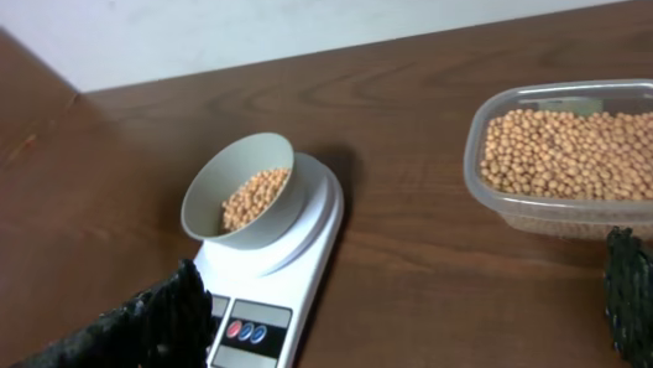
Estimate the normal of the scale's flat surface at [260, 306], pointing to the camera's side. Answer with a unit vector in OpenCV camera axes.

(-0.49, -0.50, -0.72)

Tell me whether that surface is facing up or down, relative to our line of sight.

up

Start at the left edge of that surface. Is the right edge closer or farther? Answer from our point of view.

closer

